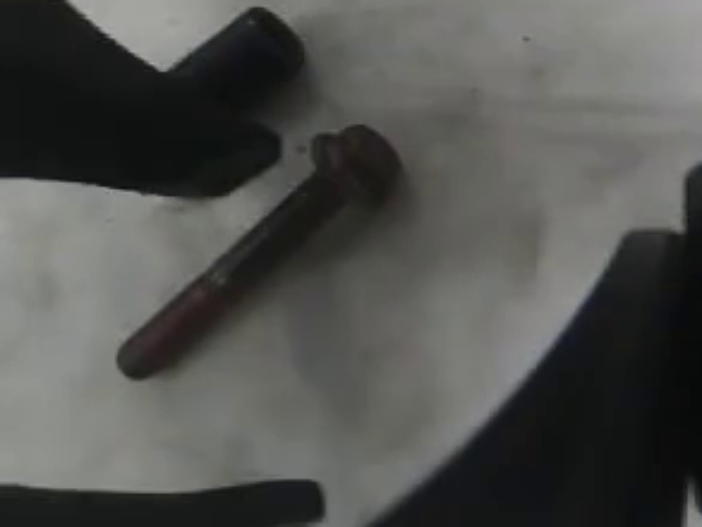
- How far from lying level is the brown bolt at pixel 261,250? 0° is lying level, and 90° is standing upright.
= 3 degrees
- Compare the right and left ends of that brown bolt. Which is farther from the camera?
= The left end
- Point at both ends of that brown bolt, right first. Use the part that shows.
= 383,139 and 126,374
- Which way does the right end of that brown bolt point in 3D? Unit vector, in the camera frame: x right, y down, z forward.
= x=0.67, y=-0.63, z=-0.39
